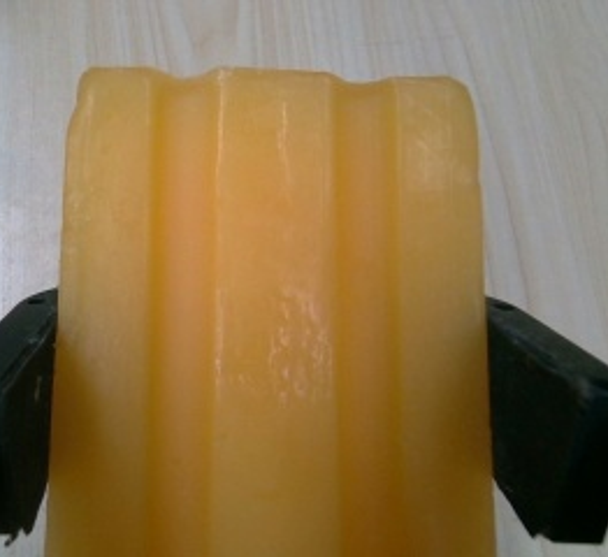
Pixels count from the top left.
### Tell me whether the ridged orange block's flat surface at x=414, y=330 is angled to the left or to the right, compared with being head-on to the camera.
To the right.

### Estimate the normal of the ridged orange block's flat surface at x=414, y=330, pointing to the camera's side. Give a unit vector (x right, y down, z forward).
x=0.18, y=-0.10, z=-0.98

